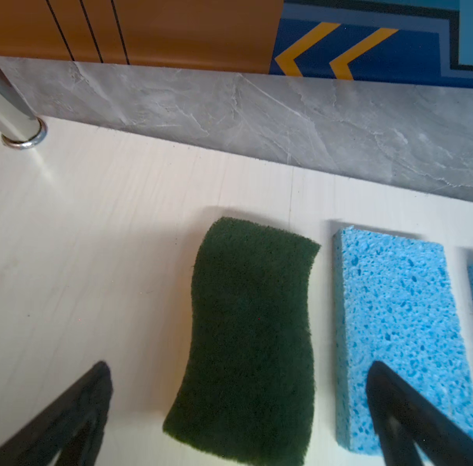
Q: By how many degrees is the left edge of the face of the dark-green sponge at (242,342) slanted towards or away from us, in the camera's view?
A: Towards us by 5°.
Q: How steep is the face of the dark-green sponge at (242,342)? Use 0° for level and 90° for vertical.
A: 2°.
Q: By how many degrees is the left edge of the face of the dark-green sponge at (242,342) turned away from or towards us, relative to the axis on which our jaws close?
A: Towards us by 4°.
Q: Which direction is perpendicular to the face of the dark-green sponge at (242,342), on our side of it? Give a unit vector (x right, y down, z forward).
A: x=0.07, y=-0.40, z=-0.91
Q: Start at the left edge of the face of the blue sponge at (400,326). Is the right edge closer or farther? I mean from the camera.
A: Farther.
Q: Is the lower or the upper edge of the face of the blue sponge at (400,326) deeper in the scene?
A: The upper edge.
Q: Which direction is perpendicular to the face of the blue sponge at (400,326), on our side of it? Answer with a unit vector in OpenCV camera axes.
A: x=0.09, y=-0.42, z=-0.90
